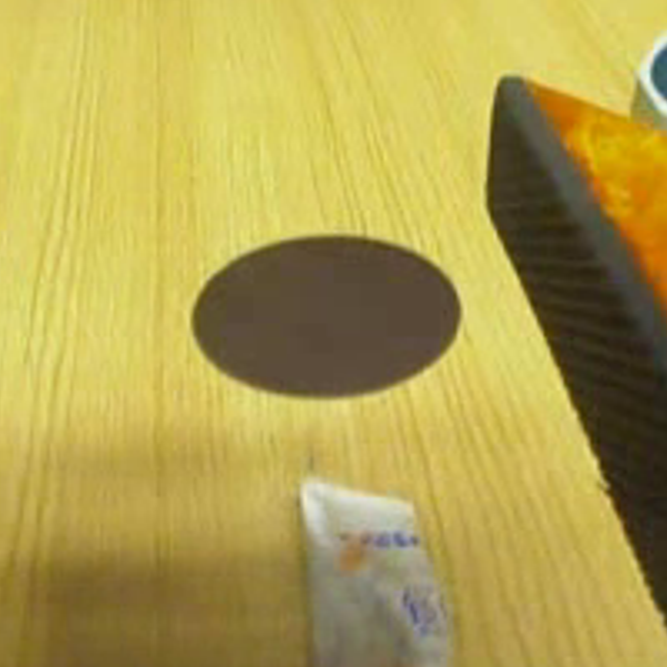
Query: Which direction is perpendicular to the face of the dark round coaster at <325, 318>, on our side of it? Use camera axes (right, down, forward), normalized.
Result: x=-0.01, y=-0.55, z=-0.83
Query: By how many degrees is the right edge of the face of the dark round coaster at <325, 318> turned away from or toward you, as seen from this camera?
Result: 1° toward me
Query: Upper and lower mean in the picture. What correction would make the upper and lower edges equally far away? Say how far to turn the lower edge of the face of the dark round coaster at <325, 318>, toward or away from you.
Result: turn it 35° away from me
